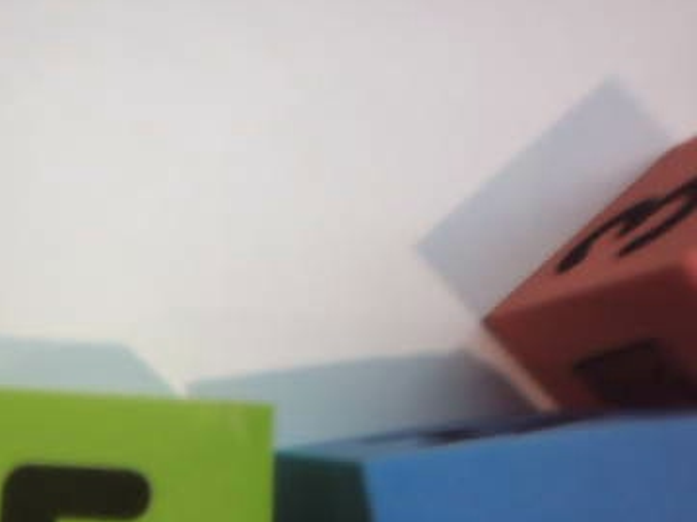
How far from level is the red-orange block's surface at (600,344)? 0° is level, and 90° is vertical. 90 deg
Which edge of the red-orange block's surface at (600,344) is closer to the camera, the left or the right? right
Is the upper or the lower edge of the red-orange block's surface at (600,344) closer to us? upper
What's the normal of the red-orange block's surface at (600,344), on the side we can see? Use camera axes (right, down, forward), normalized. (-0.71, 0.59, -0.38)
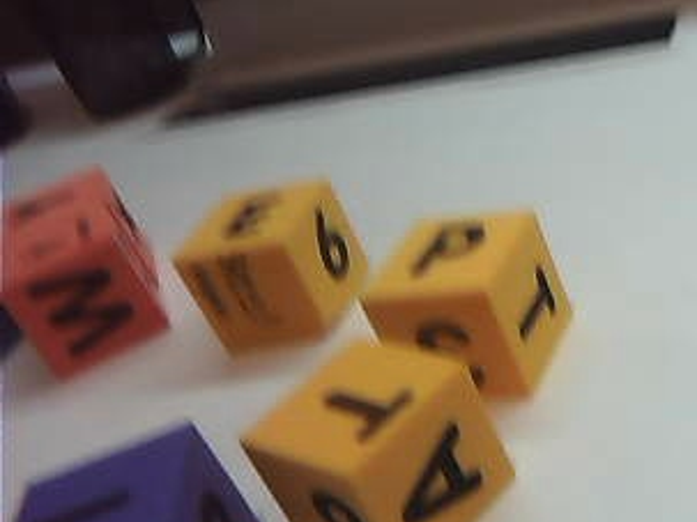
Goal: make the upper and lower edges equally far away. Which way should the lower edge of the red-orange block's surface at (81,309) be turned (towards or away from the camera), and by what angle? turn it 24 deg towards the camera
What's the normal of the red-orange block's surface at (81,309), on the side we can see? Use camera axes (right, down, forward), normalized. (0.20, 0.37, -0.91)
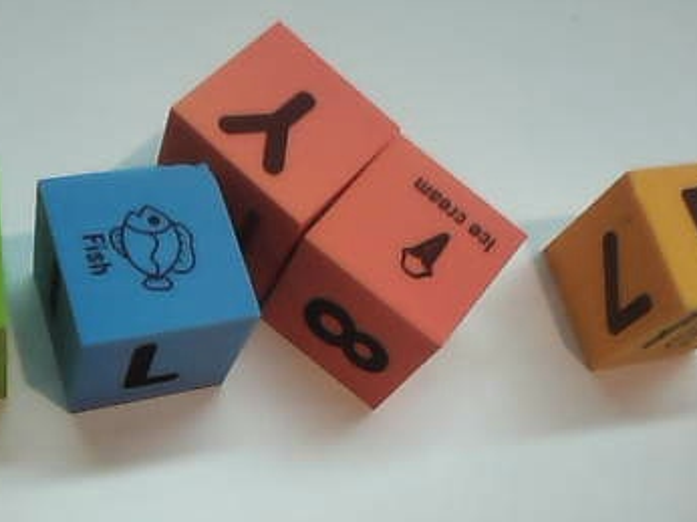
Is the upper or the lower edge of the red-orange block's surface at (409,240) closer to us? lower
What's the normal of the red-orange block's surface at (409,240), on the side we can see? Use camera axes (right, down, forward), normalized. (0.34, -0.49, -0.81)
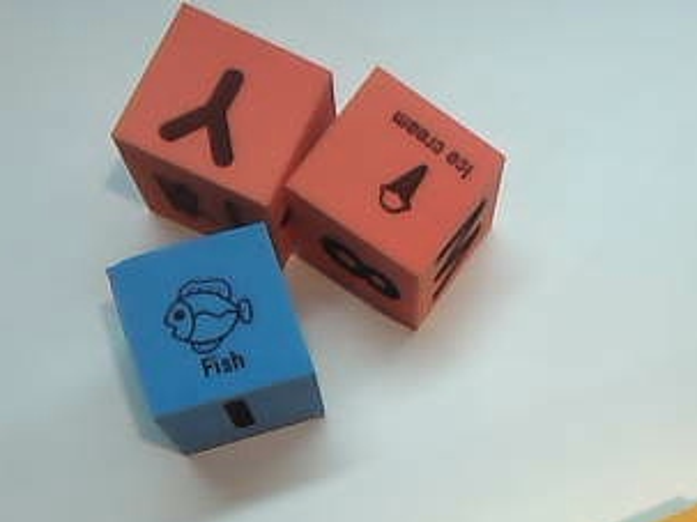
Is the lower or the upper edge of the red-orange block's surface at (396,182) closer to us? lower
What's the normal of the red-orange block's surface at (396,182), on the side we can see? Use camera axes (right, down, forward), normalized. (-0.02, -0.38, -0.92)
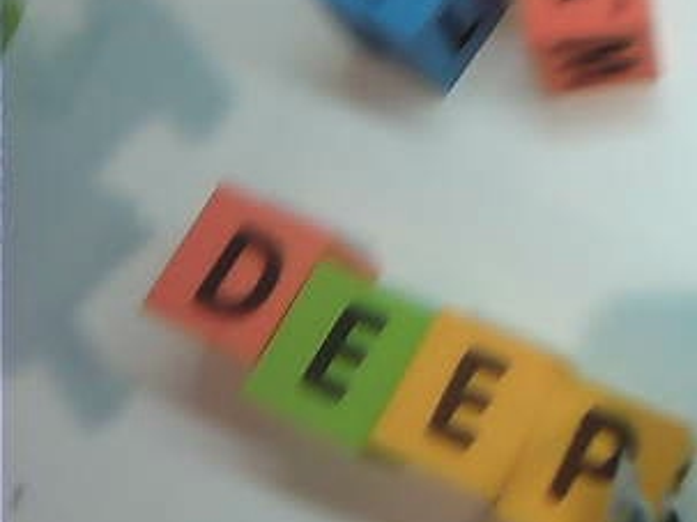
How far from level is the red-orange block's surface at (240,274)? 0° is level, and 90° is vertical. 0 deg
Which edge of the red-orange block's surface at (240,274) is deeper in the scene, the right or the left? left
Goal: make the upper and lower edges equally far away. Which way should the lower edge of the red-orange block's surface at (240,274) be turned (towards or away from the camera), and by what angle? turn it 16 deg away from the camera
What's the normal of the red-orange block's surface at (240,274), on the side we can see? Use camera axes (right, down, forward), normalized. (-0.36, -0.26, -0.90)
